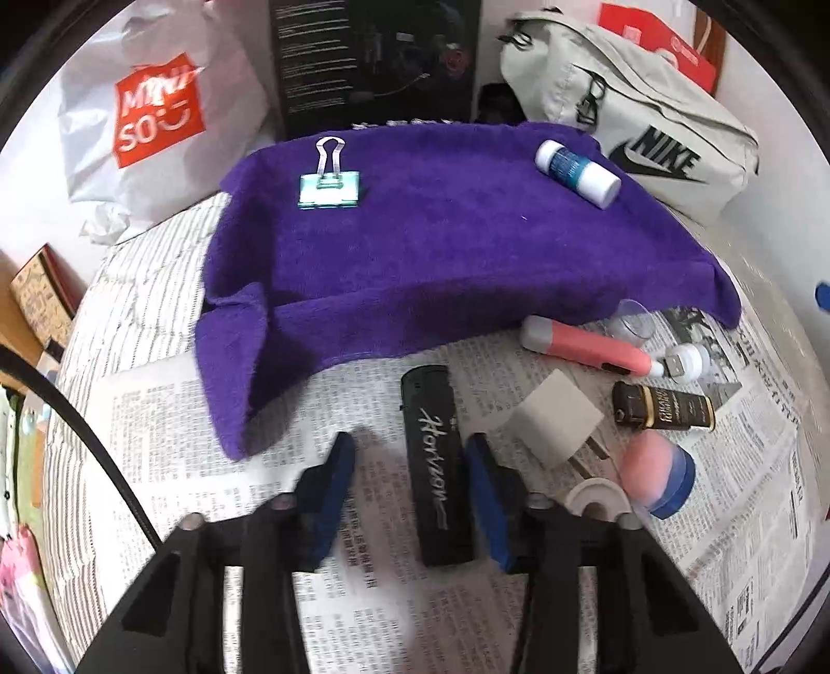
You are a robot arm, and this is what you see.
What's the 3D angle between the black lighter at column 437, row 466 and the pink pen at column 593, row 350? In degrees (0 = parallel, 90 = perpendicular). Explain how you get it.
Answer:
Ends: lower column 452, row 564; upper column 421, row 366
Axis, upper to lower (right, down, forward): (0.13, 0.82, -0.55)
Other ends: right column 664, row 371; left column 521, row 330
Other axis, left to right: (0.97, 0.22, -0.08)
Result: 69°
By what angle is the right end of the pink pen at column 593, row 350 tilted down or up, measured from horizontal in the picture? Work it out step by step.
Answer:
Ends: right column 664, row 371; left column 521, row 330
Result: 16° down
